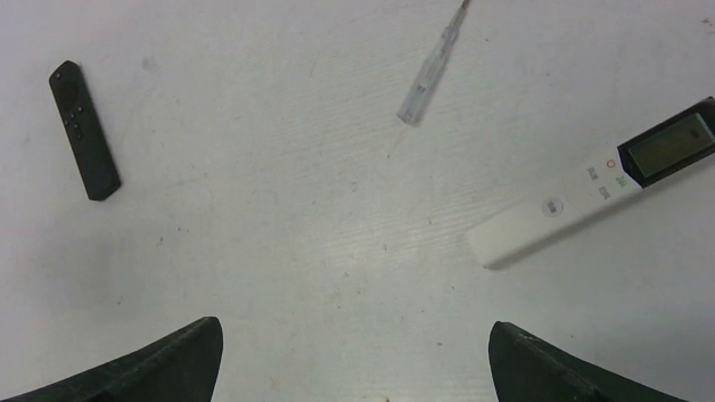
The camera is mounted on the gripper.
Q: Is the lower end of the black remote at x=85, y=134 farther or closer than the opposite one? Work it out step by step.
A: Ends: lower x=107, y=199; upper x=60, y=61
Axis, upper to lower (right, down, forward): [0.39, 0.87, -0.29]
Result: Closer
